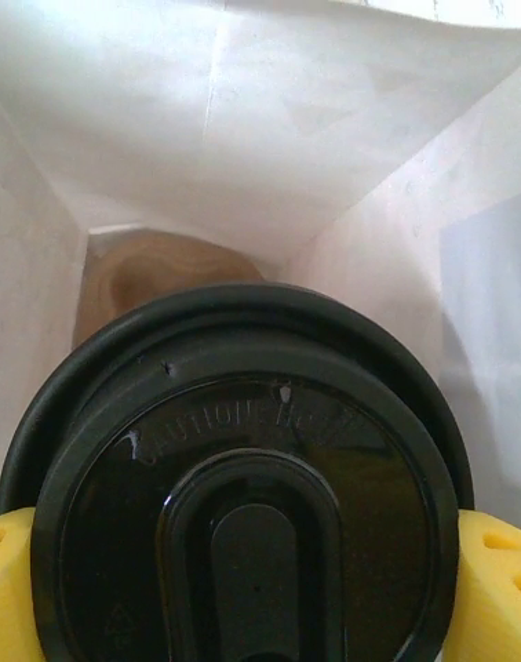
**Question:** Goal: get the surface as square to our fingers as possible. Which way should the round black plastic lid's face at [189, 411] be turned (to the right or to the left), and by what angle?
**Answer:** turn it 5° to the left

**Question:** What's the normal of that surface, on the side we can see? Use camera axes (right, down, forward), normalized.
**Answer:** x=0.10, y=-0.01, z=-0.99

